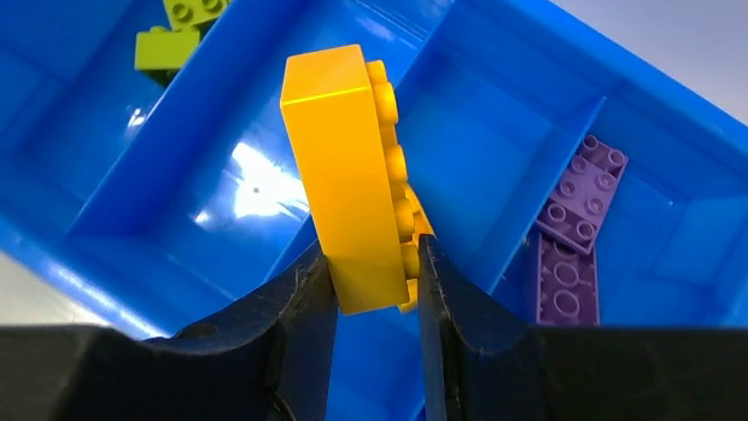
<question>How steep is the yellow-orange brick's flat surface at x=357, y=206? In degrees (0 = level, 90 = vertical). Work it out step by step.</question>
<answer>Normal (right, down, forward): [0.06, 0.63, -0.77]
Up: [-0.01, -0.03, -1.00]
Result: 41°</answer>
